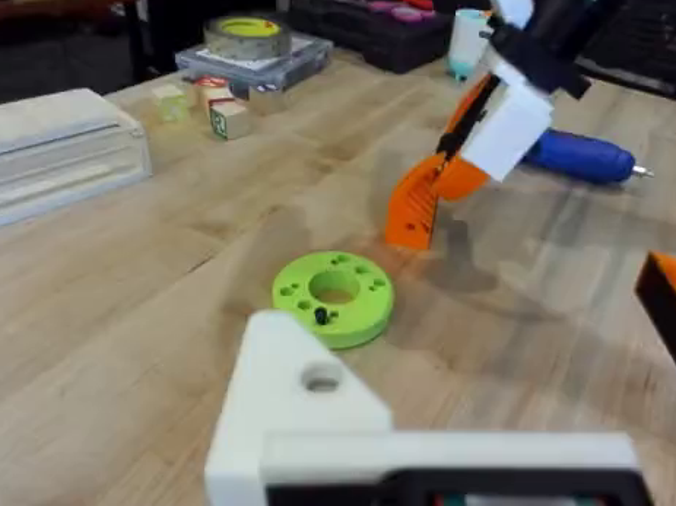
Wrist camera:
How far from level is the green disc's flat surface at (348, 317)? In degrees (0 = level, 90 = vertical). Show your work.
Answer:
Normal (right, down, forward): [0.05, -0.76, -0.64]
Up: [0.05, -0.78, -0.62]
Result: 1 degree.
